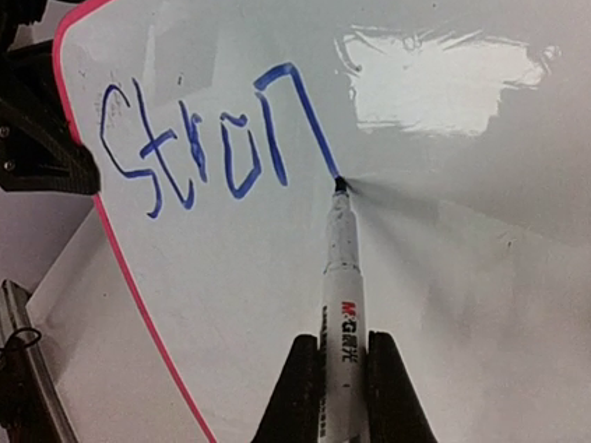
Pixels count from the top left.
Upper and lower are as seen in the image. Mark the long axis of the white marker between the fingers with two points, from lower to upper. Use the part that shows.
342,442 and 342,178
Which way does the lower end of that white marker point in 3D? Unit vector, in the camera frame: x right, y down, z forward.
x=-0.09, y=0.58, z=-0.81
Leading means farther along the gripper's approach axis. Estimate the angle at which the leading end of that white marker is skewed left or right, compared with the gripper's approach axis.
0°
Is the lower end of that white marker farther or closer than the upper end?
closer
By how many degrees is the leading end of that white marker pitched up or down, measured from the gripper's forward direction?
down by 4°
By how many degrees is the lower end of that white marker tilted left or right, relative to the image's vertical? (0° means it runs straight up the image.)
0°
